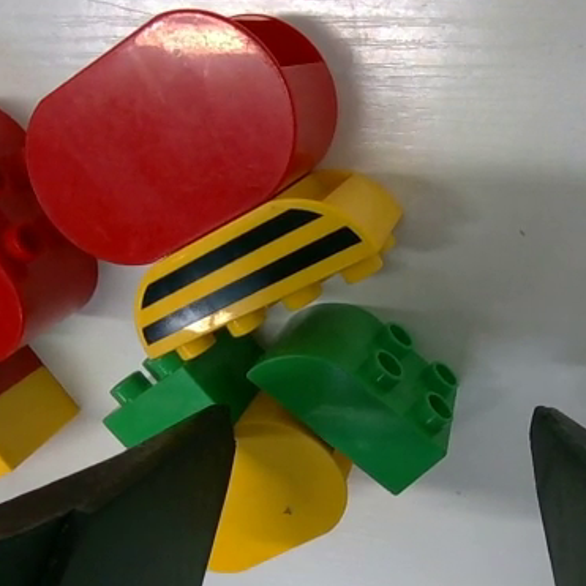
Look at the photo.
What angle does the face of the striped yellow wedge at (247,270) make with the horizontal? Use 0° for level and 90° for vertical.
1 deg
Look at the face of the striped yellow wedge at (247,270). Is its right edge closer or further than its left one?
Closer
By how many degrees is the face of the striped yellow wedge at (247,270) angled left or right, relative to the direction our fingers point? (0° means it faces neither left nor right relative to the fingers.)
10 deg left
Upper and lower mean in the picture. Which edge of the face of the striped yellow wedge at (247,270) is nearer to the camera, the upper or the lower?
Upper
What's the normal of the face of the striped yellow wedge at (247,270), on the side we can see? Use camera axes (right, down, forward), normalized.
[-0.32, 0.38, -0.87]
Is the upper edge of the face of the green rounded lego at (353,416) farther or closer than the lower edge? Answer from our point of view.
Closer
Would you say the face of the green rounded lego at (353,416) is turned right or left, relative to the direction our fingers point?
Left
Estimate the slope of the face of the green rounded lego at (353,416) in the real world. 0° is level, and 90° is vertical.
1 deg
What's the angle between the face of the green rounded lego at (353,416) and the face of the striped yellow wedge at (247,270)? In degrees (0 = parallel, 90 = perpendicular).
2 deg
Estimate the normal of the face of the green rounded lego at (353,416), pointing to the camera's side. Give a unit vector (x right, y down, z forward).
[-0.31, 0.35, -0.88]
